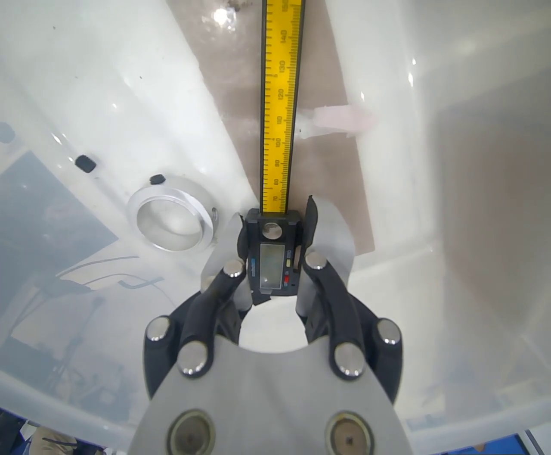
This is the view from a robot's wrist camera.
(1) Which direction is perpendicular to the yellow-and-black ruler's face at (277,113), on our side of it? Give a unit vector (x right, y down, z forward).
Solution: (-0.01, 0.61, -0.80)
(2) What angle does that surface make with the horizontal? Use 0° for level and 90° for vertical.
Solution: 2 degrees
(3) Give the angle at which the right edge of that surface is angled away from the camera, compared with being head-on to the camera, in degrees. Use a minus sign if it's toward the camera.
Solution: 0
